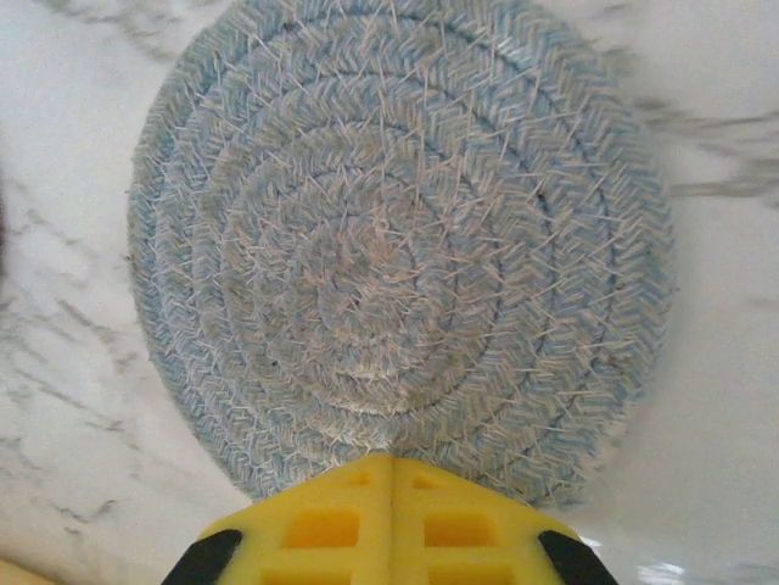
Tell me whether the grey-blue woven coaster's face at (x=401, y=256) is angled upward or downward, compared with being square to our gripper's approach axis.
Up
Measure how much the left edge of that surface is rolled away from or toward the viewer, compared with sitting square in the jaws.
18° away
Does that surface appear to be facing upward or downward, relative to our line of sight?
Down
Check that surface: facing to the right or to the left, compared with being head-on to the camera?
Left
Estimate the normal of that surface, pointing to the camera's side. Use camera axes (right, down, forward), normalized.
[-0.32, 0.23, -0.92]
